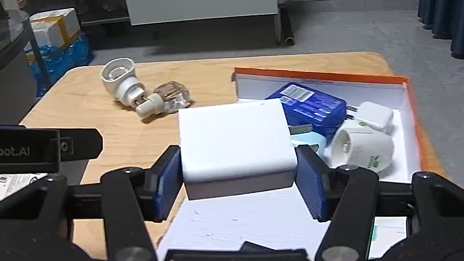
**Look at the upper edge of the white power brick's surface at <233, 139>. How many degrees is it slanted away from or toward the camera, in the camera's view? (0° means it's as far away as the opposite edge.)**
34 deg away

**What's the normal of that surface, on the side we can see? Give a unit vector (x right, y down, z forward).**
(-0.03, -0.57, -0.82)

